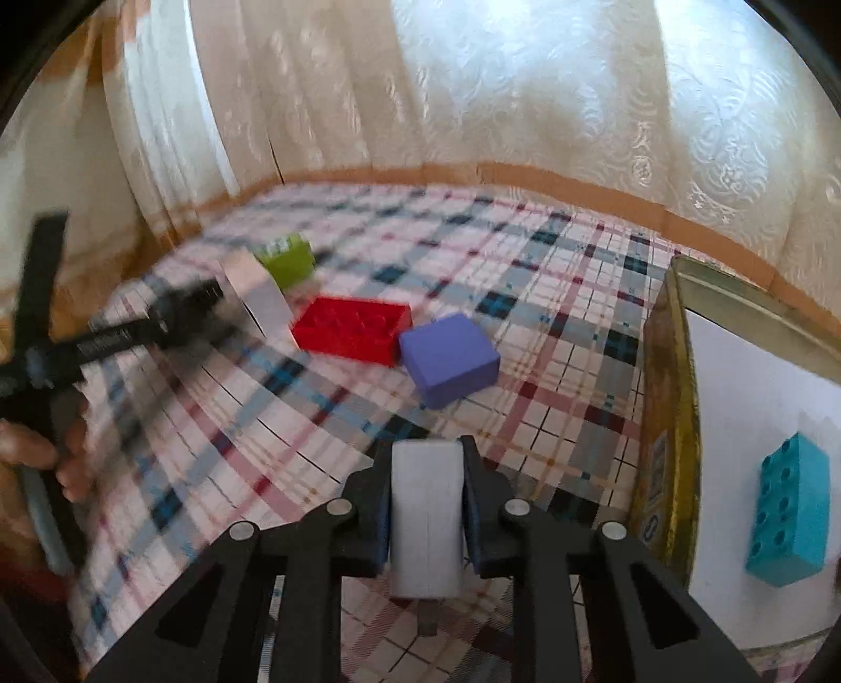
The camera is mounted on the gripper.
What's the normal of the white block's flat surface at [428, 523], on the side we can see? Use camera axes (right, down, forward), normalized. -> x=-0.02, y=-0.60, z=-0.80
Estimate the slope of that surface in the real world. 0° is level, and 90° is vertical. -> 10 degrees
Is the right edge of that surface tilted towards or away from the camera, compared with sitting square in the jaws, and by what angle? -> towards by 1 degree
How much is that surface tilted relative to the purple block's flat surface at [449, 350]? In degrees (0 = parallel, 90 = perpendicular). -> 9 degrees
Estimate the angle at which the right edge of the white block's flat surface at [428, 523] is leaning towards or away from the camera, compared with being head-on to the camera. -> 0 degrees
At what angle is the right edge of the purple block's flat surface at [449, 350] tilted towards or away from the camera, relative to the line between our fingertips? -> towards by 5 degrees
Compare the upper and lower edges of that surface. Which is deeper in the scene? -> upper
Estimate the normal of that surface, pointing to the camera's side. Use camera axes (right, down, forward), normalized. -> x=-0.10, y=-0.70, z=-0.71
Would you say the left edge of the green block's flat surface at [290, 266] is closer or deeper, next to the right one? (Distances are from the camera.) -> closer
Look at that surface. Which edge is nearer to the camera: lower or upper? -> upper
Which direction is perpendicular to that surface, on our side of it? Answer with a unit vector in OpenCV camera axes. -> x=0.68, y=0.35, z=-0.64
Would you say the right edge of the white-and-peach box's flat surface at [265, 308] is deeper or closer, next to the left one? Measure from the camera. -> deeper
